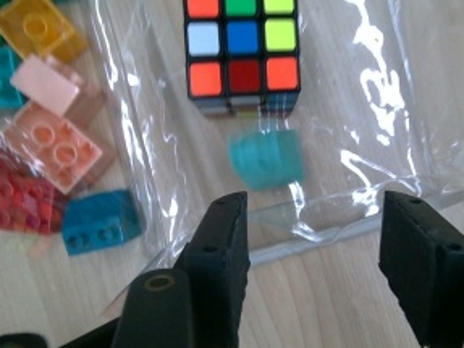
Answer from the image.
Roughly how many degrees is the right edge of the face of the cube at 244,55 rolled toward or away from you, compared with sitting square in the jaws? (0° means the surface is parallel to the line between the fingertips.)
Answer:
away by 4°
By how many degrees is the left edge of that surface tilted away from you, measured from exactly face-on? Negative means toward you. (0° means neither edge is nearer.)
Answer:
2
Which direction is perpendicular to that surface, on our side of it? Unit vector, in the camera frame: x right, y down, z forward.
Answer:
(-0.08, 0.00, -1.00)
